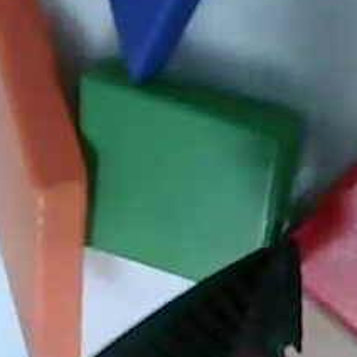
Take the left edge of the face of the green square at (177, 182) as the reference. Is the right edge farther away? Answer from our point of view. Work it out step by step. Normal (right, down, forward): x=-0.44, y=0.43, z=-0.79
Result: No
